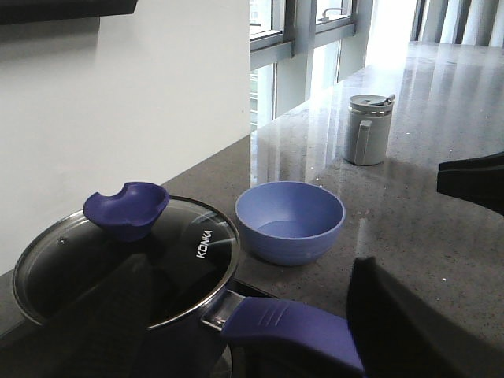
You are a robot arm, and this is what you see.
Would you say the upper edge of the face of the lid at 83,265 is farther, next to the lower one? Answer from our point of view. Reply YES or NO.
YES
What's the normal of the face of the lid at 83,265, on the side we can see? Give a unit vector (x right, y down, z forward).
[-0.05, -0.86, -0.51]
